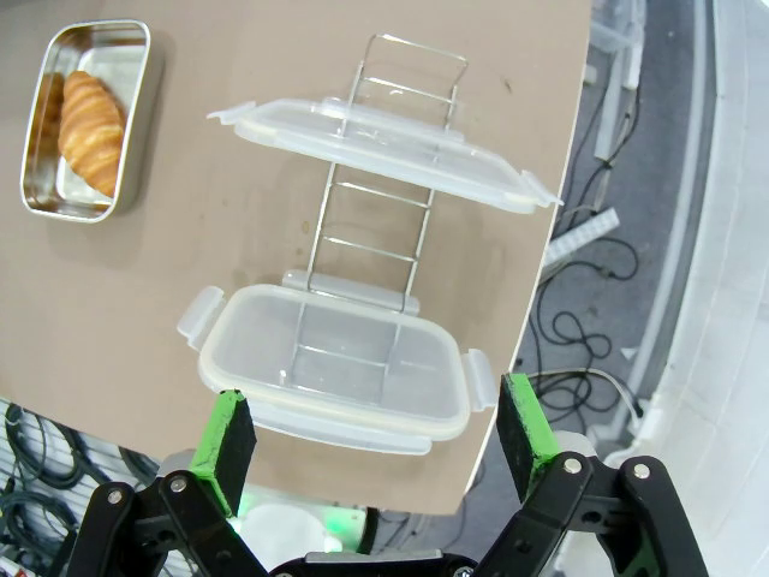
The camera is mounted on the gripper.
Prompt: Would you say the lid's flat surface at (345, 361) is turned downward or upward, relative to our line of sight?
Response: up

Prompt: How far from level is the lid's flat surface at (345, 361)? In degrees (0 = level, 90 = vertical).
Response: 78 degrees

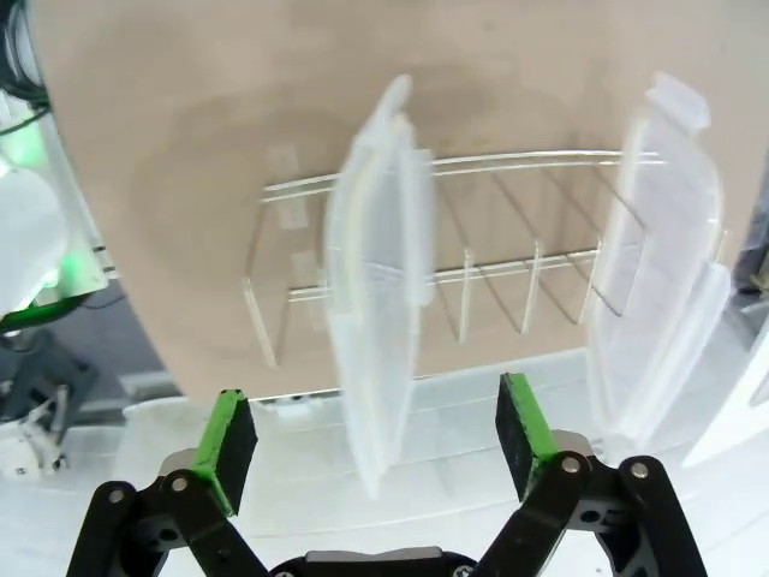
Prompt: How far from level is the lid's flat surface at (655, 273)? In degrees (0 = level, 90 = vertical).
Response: 74 degrees

